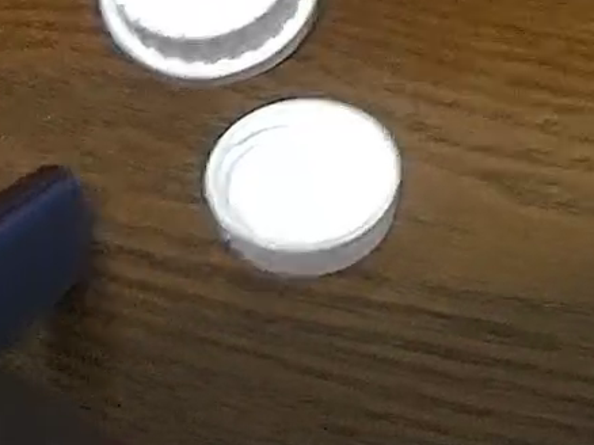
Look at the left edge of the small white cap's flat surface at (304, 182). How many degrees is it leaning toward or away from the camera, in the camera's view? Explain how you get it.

Normal (right, down, forward): (-0.10, -0.56, -0.82)
Result: 7 deg away.

